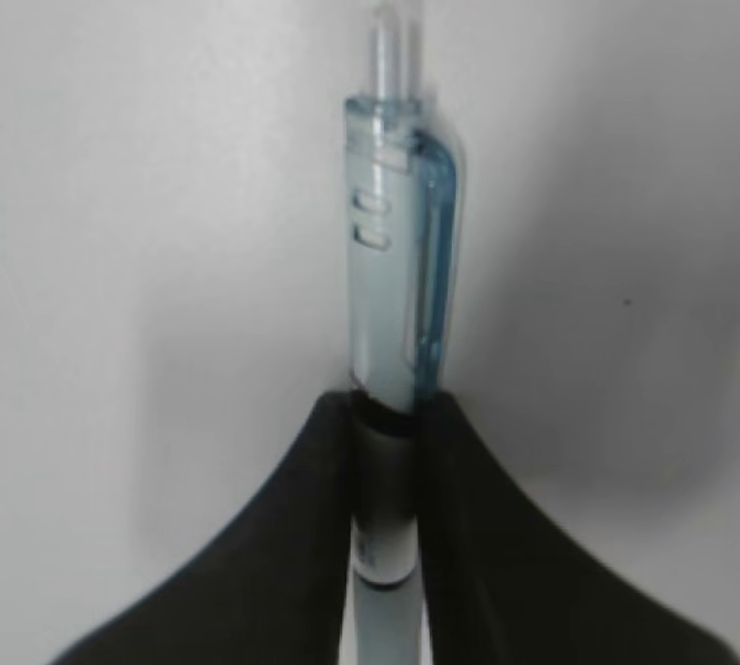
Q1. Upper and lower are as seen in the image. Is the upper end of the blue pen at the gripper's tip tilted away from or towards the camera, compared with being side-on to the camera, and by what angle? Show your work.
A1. Ends: upper [399, 0]; lower [390, 586]
Axis, lower to upper (right, down, forward): [0.00, -0.90, -0.43]
Result: towards by 27 deg

